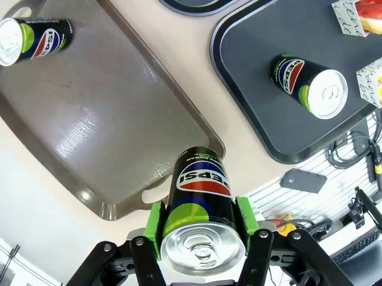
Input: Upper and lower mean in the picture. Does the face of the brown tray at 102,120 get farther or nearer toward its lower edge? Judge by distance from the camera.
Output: farther
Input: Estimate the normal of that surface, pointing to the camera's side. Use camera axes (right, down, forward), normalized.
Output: x=0.00, y=0.49, z=-0.87
